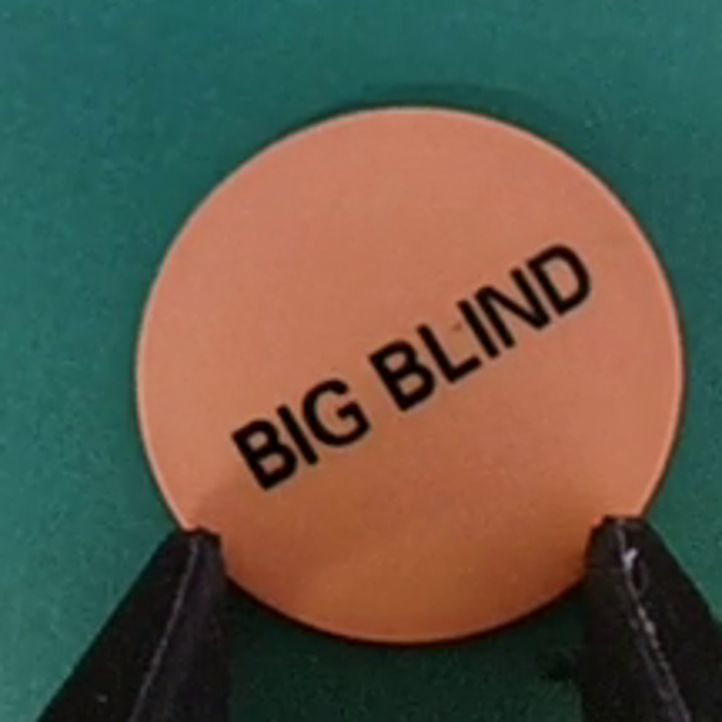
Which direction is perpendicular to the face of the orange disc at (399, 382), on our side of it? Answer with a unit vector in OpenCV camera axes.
x=0.00, y=0.04, z=-1.00
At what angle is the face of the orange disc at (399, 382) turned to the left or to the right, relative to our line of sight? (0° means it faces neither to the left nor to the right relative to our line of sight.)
right by 2 deg
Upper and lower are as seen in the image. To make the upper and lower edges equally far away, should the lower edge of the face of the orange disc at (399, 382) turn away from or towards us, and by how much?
turn it towards us by 4 deg
